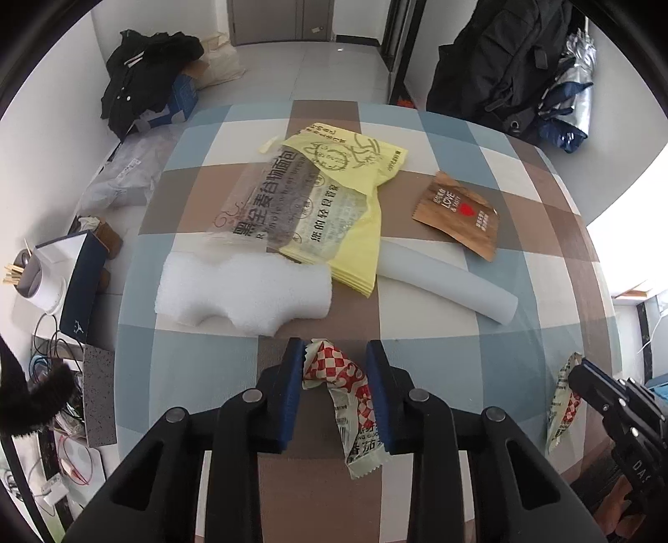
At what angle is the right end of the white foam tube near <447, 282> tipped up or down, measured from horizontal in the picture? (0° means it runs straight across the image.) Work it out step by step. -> Ends: right <515, 313>; left <377, 253>
Result: 23° down
